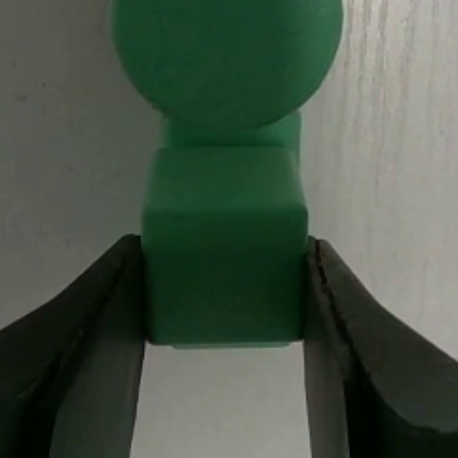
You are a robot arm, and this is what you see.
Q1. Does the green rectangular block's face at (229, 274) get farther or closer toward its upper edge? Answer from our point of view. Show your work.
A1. Normal (right, down, forward): (0.06, 0.39, -0.92)
Result: Closer.

